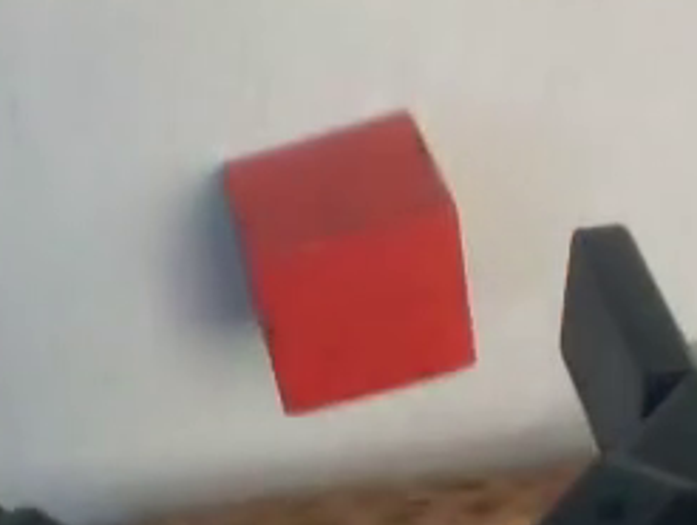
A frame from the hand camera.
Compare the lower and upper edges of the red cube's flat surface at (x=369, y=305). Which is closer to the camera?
upper
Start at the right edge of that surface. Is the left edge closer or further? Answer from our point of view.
closer
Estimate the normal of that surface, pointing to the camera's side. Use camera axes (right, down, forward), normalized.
x=0.21, y=0.48, z=-0.85
